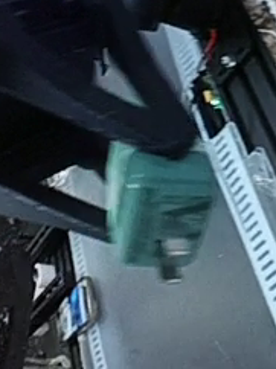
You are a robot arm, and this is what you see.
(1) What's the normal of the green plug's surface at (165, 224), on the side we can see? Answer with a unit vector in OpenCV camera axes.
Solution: x=0.10, y=0.63, z=-0.77
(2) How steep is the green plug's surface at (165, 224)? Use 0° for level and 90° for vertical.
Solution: 78 degrees
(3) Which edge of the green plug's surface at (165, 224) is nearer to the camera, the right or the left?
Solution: left
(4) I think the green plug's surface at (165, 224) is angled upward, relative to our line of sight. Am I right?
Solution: no
